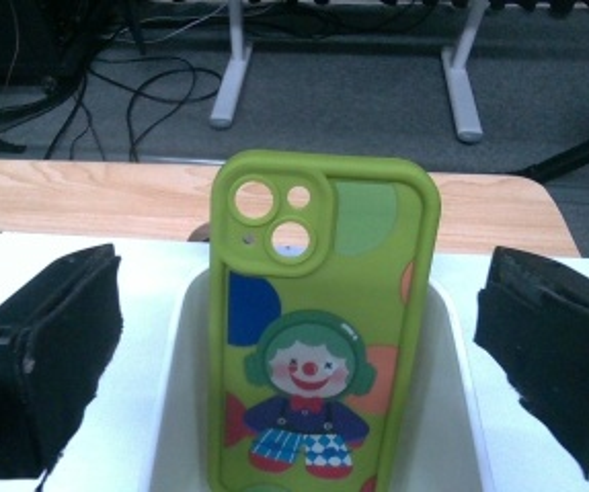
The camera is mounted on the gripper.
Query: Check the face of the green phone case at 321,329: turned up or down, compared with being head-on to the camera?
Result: Down
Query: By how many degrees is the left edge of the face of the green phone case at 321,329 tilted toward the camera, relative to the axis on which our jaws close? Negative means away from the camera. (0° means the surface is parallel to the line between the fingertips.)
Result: -5
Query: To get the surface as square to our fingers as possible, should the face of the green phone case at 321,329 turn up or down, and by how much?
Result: 0°
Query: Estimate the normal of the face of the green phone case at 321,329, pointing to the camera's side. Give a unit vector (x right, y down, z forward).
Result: (0.01, 0.31, -0.95)
